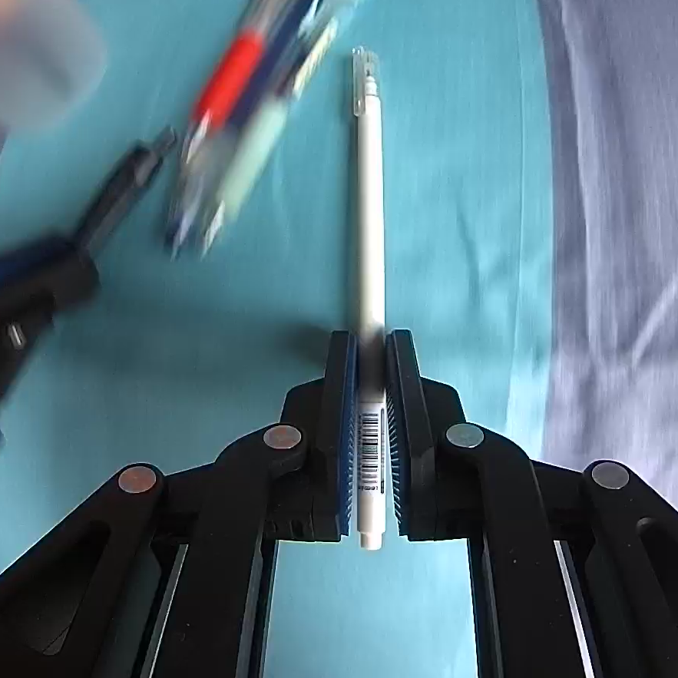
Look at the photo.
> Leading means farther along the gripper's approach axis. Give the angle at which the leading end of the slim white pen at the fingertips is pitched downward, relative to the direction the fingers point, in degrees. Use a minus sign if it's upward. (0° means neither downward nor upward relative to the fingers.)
-54
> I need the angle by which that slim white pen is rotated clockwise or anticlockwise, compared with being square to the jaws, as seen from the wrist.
Anticlockwise by 1°
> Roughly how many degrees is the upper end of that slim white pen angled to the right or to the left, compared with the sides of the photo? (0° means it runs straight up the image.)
Left by 1°
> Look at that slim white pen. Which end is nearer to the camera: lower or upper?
Lower
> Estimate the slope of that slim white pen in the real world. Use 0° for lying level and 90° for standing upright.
4°
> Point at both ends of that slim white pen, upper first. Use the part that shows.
(x=368, y=48) and (x=373, y=550)
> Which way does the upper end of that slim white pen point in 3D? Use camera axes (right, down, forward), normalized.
[0.01, -0.99, 0.12]
